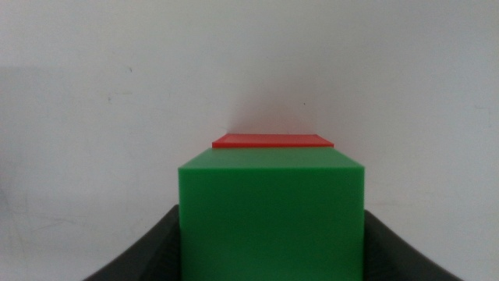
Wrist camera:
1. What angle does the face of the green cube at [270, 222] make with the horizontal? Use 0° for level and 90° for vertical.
1 degree.
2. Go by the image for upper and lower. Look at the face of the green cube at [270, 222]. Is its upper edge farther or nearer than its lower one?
Nearer.
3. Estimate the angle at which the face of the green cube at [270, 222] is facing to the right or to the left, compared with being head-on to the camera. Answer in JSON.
{"direction": "right", "degrees": 3}
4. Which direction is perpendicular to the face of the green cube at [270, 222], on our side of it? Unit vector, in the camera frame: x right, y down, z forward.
(-0.01, 0.08, -1.00)
